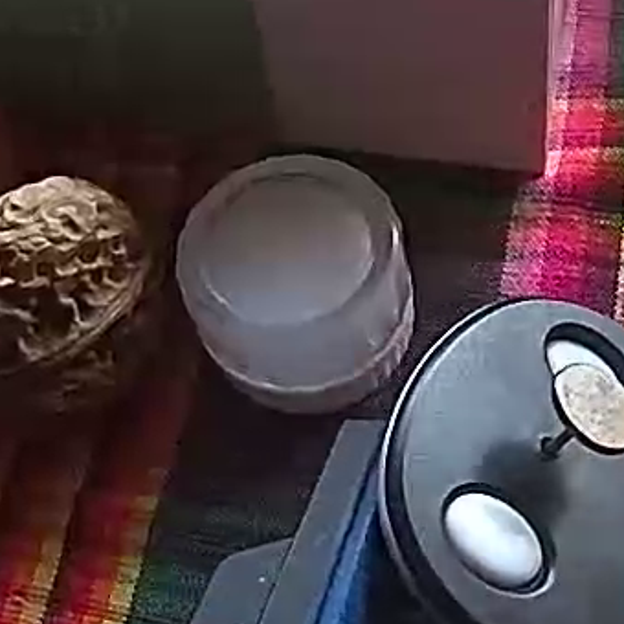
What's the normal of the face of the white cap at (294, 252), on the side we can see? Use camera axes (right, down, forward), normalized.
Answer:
(-0.17, -0.47, -0.86)
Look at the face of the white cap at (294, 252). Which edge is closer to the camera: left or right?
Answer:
Right.
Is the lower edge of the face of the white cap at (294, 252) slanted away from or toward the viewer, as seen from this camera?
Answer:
Toward.
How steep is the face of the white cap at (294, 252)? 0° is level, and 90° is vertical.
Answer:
4 degrees.
